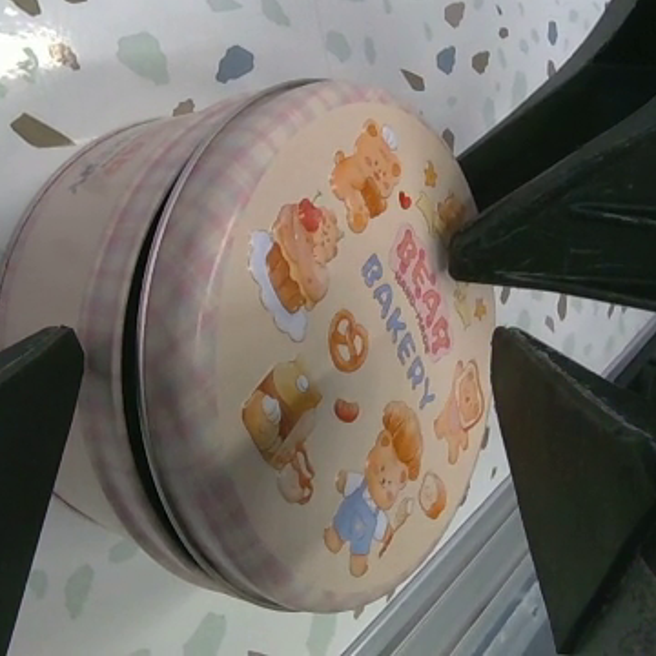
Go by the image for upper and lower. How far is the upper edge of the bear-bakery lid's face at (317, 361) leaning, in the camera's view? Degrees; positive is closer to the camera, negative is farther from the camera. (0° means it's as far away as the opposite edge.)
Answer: 5
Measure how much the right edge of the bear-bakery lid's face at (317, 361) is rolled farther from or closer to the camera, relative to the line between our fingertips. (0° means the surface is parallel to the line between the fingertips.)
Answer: 48 degrees farther from the camera
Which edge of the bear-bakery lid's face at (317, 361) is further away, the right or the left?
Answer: the right edge
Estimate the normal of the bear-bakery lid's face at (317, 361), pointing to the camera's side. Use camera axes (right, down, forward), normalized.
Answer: (0.76, 0.02, -0.65)
